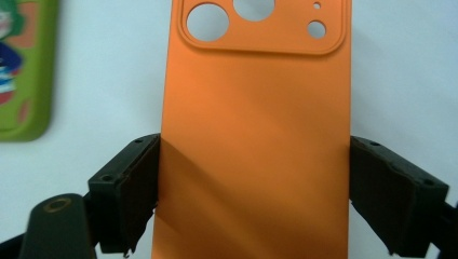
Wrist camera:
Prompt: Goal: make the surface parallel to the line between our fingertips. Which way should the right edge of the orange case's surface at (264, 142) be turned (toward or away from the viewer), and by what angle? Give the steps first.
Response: Normal (right, down, forward): x=-0.02, y=-0.05, z=-1.00
Line between the fingertips: x=1.00, y=0.01, z=0.01
Result: turn it away from the viewer by 2°

